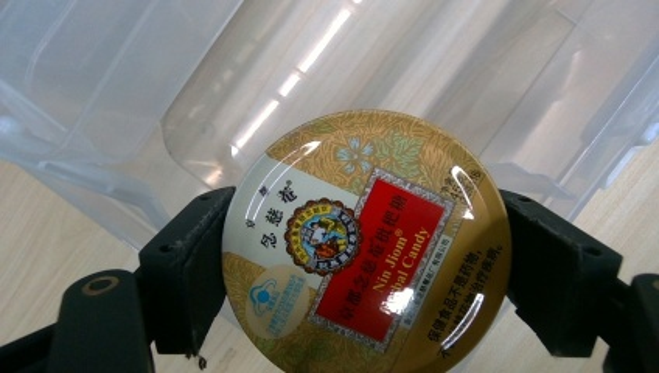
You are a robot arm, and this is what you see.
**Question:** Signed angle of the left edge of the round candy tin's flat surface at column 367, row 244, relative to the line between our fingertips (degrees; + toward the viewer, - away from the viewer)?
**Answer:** -2

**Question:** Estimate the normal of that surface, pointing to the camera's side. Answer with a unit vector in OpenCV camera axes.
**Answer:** (-0.03, 0.05, -1.00)

